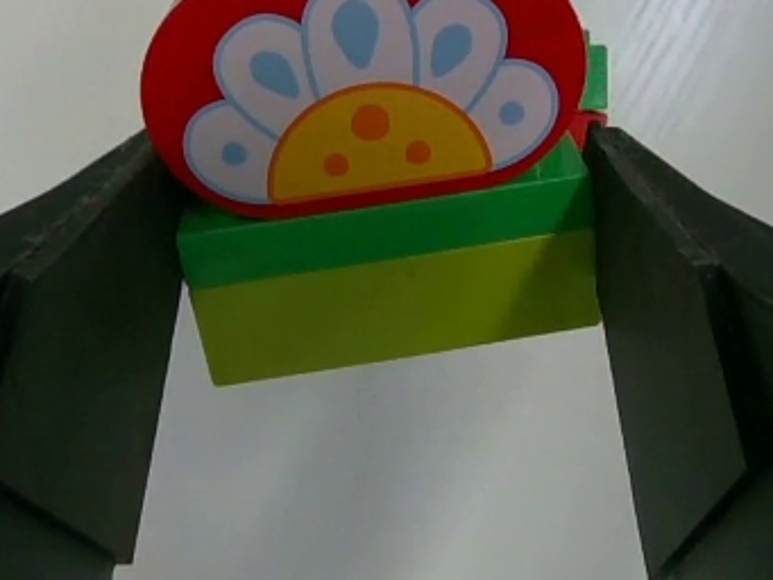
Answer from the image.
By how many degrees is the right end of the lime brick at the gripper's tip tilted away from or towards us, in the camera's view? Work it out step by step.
Ends: right (601,273); left (195,346)
Axis, left to right (right, down, forward): [0.99, -0.16, -0.05]
Result: Towards by 2°
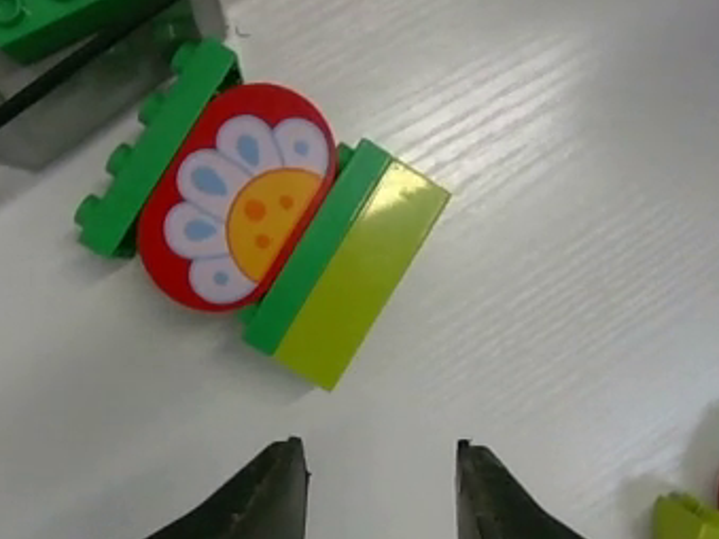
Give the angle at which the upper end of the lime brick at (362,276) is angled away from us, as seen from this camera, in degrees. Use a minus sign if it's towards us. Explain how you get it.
Ends: upper (427,178); lower (298,374)
Axis, lower to upper (right, down, forward): [0.55, -0.83, 0.03]
Result: 1
